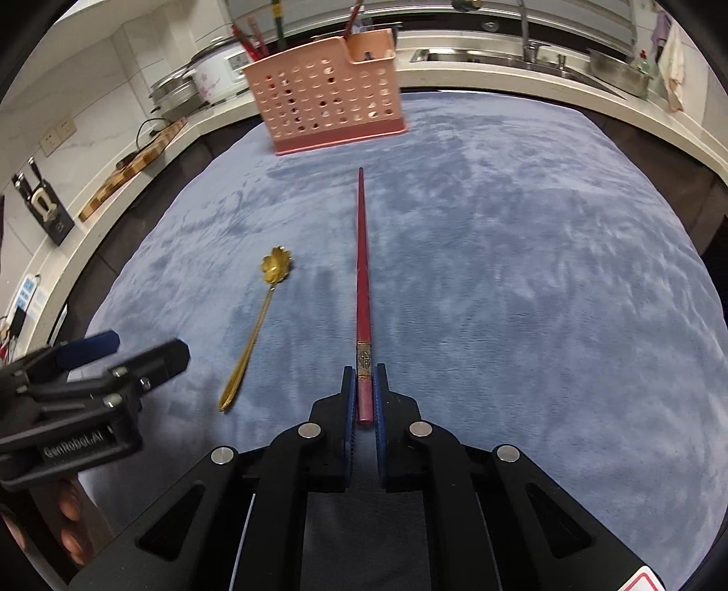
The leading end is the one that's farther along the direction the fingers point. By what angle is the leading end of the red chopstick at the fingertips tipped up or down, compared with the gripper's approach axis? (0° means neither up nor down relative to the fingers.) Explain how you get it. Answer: Ends: upper [360, 168]; lower [365, 427]
Axis, lower to upper (right, down, forward): [-0.02, -0.77, 0.63]
Fingers: [0.00, -0.22, 0.98]
Result: Up by 38°.
